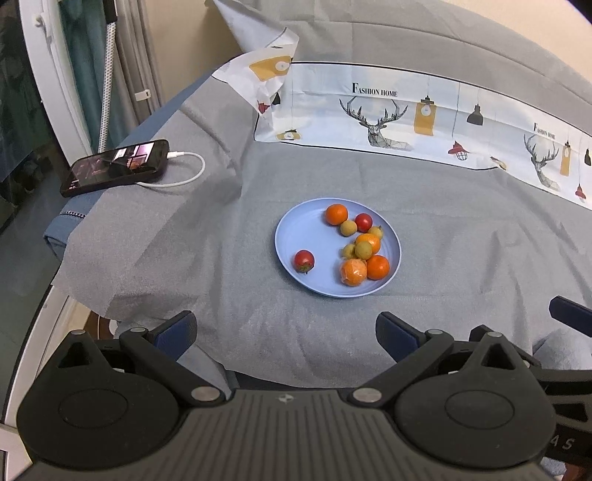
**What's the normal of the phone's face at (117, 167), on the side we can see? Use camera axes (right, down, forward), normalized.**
[0.09, -0.59, -0.80]

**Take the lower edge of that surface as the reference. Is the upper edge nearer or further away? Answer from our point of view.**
Further away.

